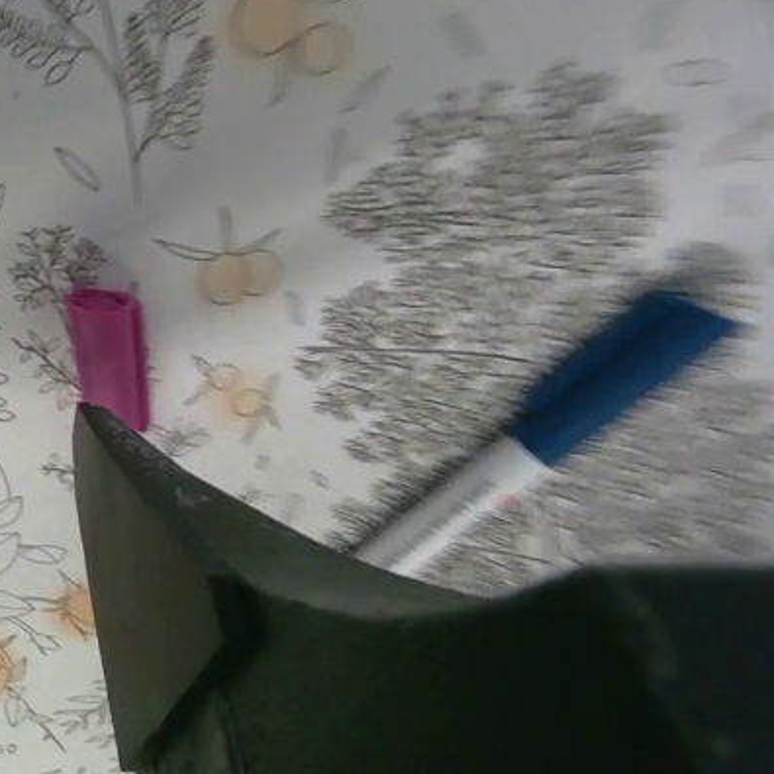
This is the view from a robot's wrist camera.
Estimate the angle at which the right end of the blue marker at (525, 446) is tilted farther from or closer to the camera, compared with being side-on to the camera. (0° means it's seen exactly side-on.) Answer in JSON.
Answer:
{"direction": "closer", "degrees": 10}
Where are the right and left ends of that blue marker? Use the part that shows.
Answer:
(701, 298) and (374, 575)
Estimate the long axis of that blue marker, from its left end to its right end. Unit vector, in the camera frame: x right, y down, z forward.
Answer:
x=0.66, y=-0.72, z=-0.20
